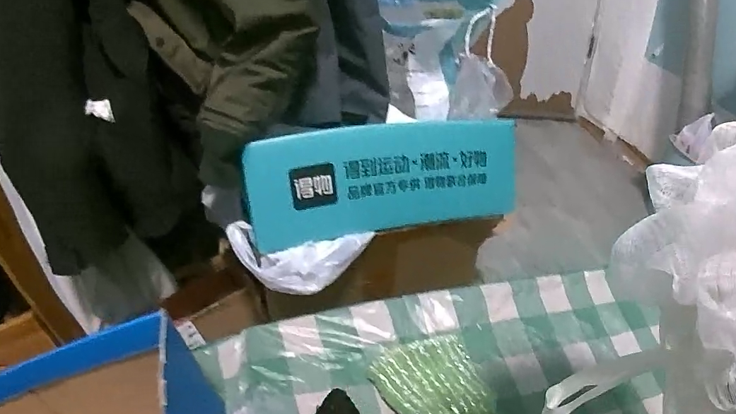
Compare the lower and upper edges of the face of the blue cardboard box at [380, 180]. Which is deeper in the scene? the lower edge
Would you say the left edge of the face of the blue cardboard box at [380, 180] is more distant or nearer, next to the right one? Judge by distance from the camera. nearer
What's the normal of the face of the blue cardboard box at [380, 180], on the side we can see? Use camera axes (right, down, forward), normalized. x=0.30, y=0.23, z=-0.93
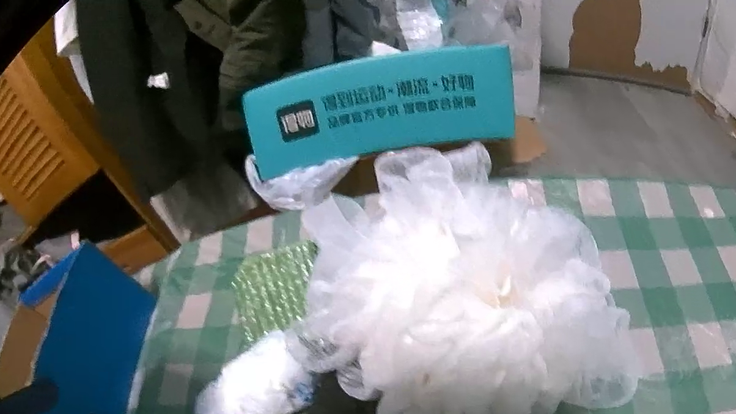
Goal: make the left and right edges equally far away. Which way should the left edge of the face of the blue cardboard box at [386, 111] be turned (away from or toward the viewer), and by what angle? turn it 4° toward the viewer
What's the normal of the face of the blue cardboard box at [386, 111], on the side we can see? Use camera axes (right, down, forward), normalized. x=-0.10, y=0.36, z=-0.93
